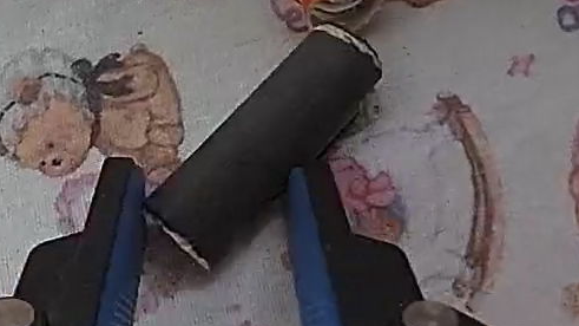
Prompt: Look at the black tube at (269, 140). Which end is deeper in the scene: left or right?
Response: right

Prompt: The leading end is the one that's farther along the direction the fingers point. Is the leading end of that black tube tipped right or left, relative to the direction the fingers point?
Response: right

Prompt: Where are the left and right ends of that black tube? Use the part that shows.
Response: (169, 235) and (366, 43)

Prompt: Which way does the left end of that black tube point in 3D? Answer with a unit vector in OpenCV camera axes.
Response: (-0.67, 0.68, -0.30)

